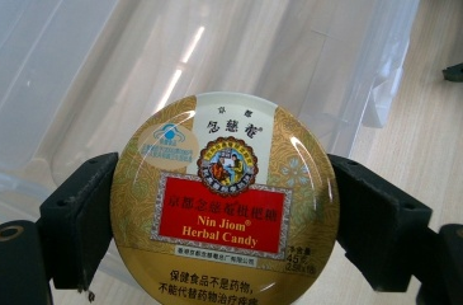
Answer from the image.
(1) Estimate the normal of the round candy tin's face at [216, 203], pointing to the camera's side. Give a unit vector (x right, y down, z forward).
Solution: x=0.08, y=-0.05, z=-1.00
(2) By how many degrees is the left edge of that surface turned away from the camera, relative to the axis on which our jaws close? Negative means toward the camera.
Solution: 3
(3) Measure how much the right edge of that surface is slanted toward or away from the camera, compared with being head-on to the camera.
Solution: away by 2°
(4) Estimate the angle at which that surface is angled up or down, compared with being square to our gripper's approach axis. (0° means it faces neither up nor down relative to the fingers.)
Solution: up by 21°
